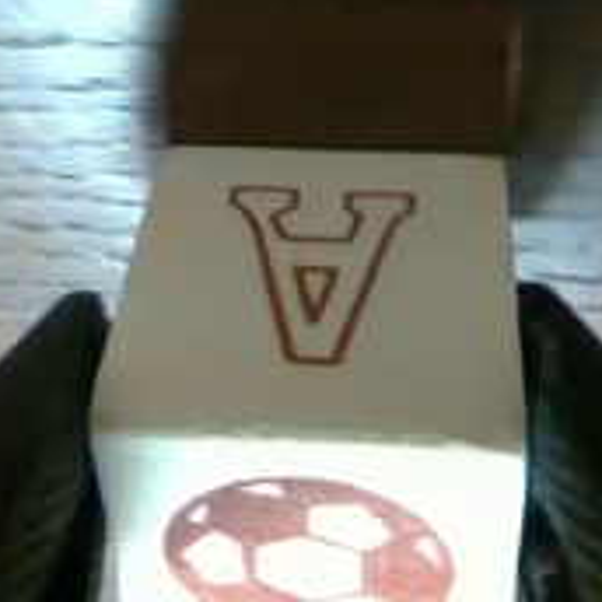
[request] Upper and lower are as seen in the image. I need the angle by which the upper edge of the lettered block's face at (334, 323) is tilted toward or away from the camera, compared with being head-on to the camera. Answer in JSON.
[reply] {"direction": "away", "degrees": 42}
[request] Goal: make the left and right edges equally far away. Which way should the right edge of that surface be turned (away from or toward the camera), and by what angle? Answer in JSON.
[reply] {"turn": "away", "degrees": 2}
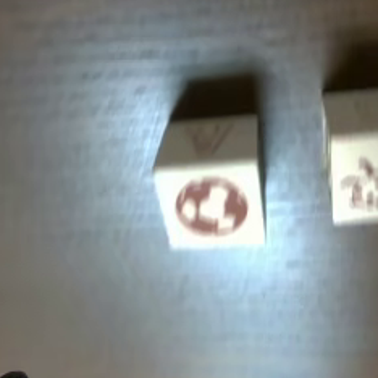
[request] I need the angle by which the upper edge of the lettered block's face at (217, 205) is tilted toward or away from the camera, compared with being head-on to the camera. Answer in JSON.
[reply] {"direction": "toward", "degrees": 34}
